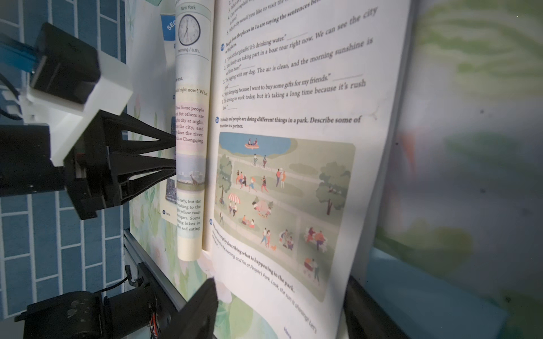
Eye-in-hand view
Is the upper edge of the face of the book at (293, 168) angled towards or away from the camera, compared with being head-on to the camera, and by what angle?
2° towards.
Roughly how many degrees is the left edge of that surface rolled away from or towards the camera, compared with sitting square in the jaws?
41° away.
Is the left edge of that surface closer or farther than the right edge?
Farther.
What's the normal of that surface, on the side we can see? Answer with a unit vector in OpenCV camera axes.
[-0.67, 0.03, -0.75]
